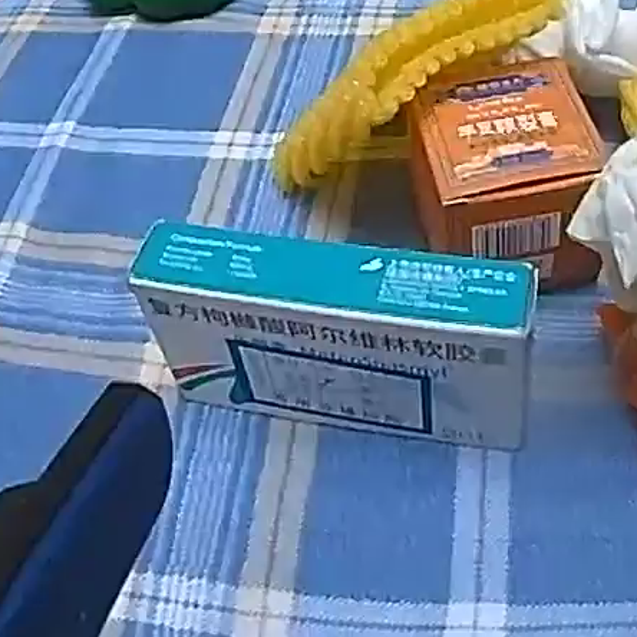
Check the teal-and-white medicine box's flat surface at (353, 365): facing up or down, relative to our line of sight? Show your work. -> Normal (right, down, forward): (-0.27, 0.78, -0.56)
Result: down
